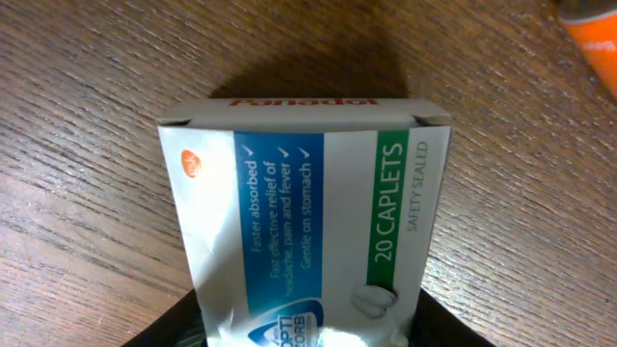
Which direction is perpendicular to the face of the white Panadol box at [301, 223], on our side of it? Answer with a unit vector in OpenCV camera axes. (0.02, 0.35, -0.94)
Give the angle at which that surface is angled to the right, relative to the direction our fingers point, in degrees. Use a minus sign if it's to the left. 1
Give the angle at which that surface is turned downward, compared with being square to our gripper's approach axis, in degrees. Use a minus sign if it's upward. -5
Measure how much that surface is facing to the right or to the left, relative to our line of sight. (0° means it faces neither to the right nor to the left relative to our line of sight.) 0°
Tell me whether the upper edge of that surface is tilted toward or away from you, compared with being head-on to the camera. Toward me
